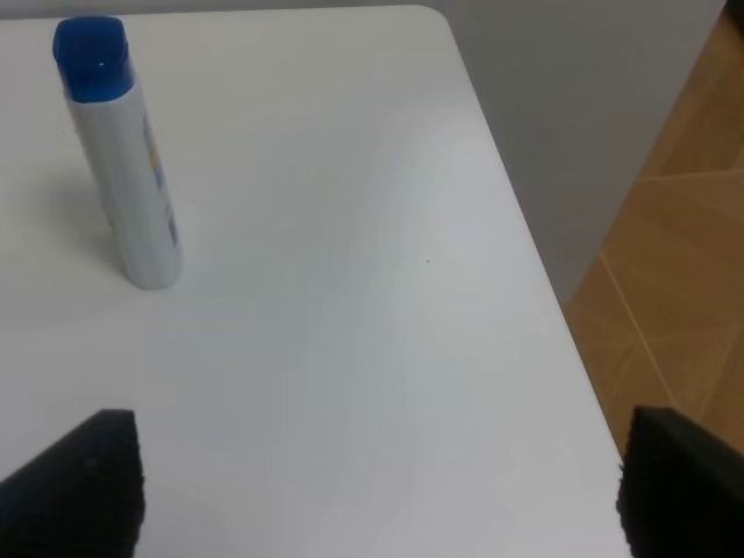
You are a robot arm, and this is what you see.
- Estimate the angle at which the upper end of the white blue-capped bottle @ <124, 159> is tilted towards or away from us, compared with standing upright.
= away by 5 degrees
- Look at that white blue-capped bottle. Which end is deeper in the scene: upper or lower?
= lower
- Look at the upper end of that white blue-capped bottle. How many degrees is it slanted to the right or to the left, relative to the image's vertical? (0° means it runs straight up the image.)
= left by 17 degrees
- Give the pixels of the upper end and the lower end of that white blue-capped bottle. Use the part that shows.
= <80, 17> and <163, 287>
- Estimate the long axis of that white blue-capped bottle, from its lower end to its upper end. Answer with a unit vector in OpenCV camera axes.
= x=0.01, y=-0.68, z=-0.73
